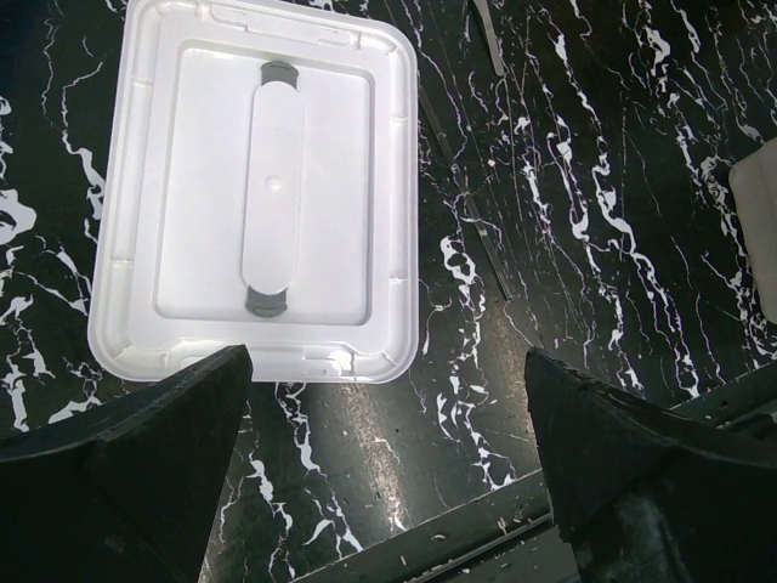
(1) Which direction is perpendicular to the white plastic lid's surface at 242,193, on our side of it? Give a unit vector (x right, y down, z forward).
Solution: x=0.29, y=-0.18, z=-0.94
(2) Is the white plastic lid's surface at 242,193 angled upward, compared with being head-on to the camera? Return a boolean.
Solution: true
